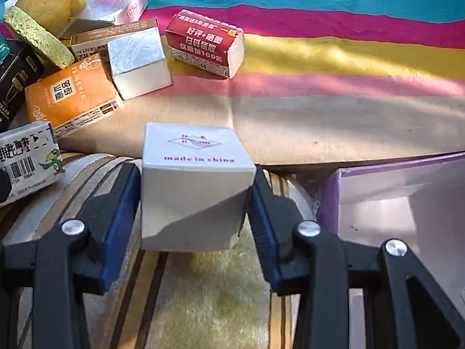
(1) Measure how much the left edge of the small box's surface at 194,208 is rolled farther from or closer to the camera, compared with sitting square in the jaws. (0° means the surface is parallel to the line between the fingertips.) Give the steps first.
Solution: Normal (right, down, forward): (0.20, 0.53, -0.82)
Line between the fingertips: (0.99, -0.02, 0.13)
Result: Closer by 5°
